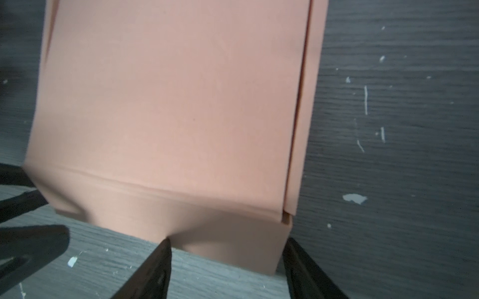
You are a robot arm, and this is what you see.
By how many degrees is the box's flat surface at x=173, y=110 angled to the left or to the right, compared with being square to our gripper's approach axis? Left by 13°
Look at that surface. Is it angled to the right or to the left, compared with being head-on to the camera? Left
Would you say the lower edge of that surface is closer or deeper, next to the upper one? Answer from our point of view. Closer
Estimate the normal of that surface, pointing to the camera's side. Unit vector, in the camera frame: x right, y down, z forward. x=-0.12, y=-0.07, z=-0.99
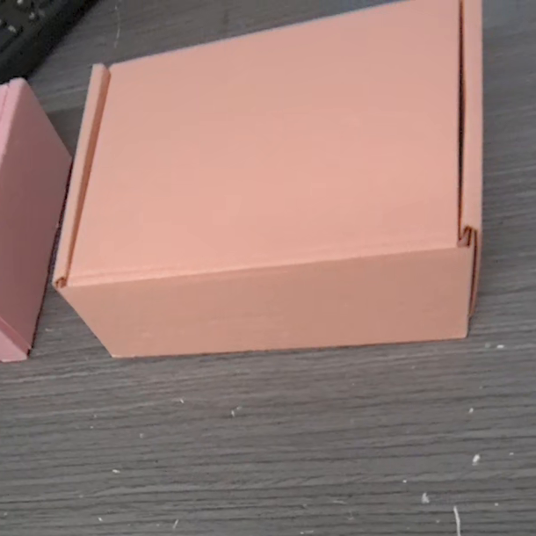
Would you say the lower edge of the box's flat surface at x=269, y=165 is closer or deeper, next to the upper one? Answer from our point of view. Closer
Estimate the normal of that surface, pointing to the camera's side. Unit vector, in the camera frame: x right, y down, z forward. x=-0.29, y=-0.61, z=-0.74
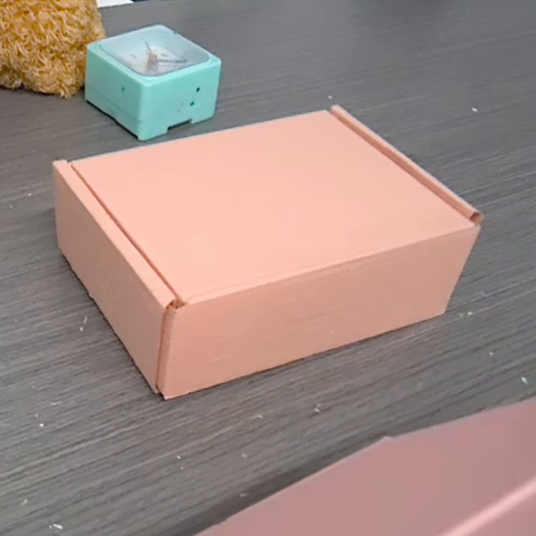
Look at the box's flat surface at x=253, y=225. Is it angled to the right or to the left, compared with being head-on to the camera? Right
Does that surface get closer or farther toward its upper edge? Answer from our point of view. Farther
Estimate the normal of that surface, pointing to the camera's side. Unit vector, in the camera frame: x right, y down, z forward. x=0.22, y=-0.81, z=-0.54
